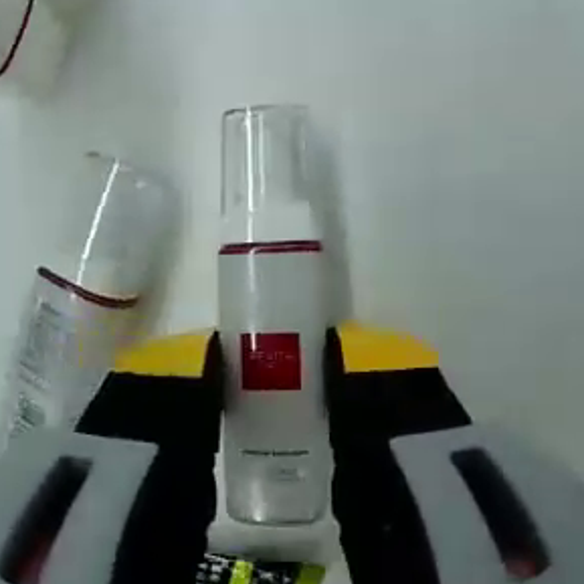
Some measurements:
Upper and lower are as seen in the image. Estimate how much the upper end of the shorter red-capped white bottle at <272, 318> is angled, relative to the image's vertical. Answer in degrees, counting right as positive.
-1

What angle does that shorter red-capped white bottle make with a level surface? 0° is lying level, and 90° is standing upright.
2 deg

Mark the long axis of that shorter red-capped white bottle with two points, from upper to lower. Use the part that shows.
<268, 106> and <275, 523>

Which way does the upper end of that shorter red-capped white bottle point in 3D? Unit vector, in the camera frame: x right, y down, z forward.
[-0.02, -1.00, -0.06]

